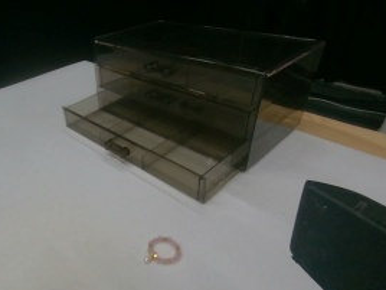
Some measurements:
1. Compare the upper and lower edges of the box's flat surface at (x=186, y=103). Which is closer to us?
The upper edge
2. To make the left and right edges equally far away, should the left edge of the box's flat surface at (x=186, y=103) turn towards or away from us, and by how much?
Turn it towards us by 39 deg
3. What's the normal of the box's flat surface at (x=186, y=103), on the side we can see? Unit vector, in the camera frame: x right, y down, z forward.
x=-0.59, y=0.38, z=-0.72
